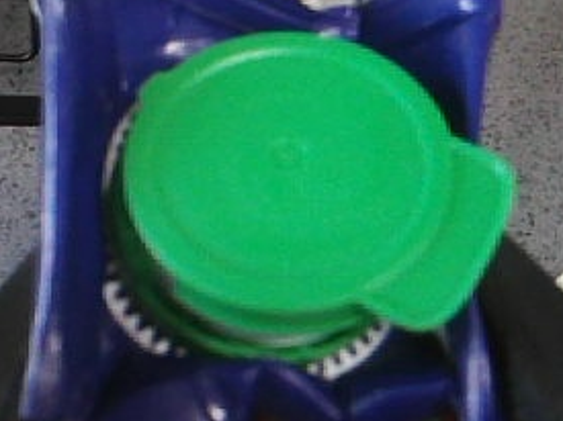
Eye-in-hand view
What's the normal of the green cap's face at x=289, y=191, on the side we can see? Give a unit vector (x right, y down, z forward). (0.07, -0.25, -0.97)
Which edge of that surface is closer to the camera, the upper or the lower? the lower edge
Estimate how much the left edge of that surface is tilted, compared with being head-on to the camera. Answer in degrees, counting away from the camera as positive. -5
